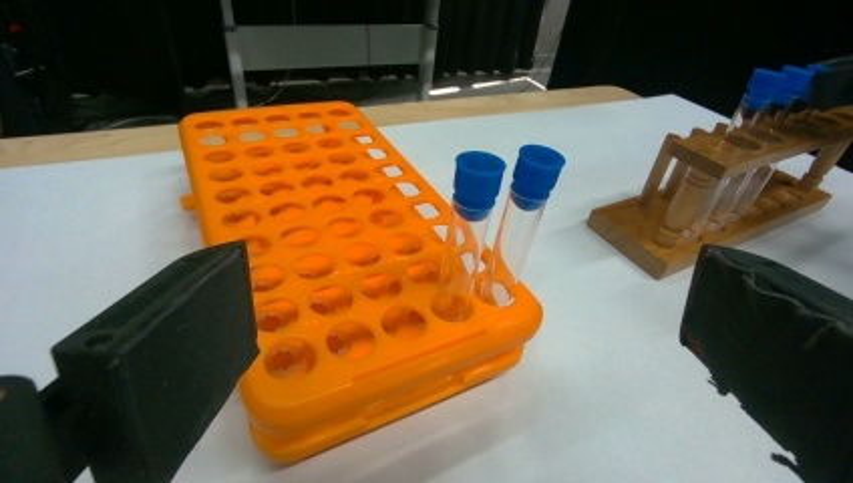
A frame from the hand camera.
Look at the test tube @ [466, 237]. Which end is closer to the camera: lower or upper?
Upper.
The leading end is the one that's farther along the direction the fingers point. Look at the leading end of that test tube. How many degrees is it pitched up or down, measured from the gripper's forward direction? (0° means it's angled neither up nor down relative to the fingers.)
Down by 65°.
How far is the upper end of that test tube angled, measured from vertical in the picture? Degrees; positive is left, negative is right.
-13
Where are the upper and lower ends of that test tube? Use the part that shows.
[485, 152] and [447, 320]
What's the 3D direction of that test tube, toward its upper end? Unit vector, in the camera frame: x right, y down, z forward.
[0.11, -0.74, -0.66]
